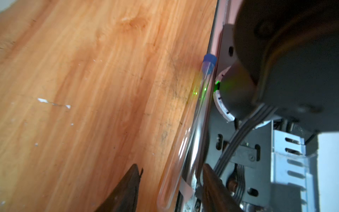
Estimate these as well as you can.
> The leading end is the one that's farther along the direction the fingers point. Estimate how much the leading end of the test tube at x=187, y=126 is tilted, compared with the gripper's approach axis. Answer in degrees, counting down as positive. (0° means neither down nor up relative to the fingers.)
-46
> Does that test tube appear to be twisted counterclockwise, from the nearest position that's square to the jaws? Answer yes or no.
no
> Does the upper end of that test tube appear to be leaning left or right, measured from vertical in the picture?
right
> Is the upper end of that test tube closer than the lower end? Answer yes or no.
no
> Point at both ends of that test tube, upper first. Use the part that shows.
x=211, y=54 and x=160, y=211
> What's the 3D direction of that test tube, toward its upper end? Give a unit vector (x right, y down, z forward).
(0.36, -0.90, 0.24)
